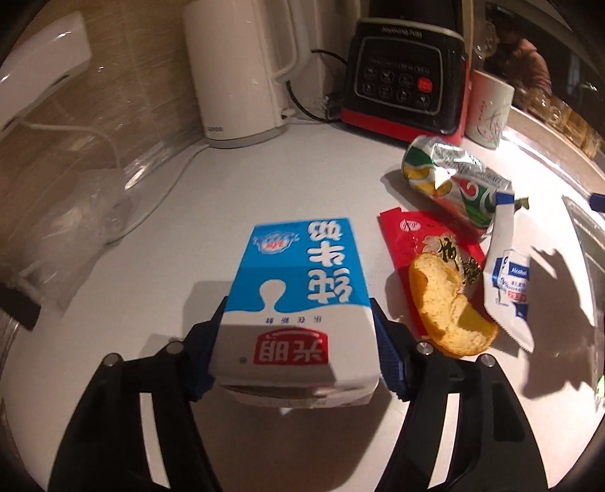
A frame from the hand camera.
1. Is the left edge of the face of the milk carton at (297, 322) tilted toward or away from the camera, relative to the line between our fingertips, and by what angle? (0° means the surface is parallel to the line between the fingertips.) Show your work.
Normal (right, down, forward): x=-0.07, y=-0.78, z=-0.62
Line between the fingertips: x=1.00, y=0.01, z=0.03
Result: Away by 6°
